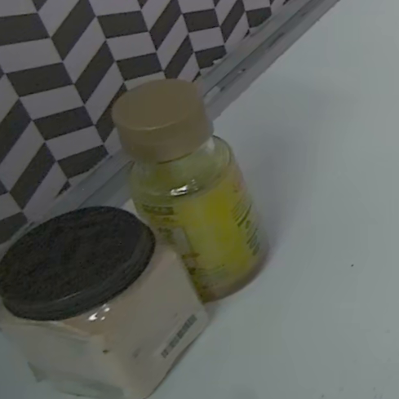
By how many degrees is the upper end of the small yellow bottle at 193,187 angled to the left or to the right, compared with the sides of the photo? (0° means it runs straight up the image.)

Left by 26 degrees.

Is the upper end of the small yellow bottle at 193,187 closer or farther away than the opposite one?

Closer.

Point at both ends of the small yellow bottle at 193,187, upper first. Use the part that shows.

143,84 and 241,287

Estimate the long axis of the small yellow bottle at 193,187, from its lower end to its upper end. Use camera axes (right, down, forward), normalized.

(-0.27, -0.60, -0.75)

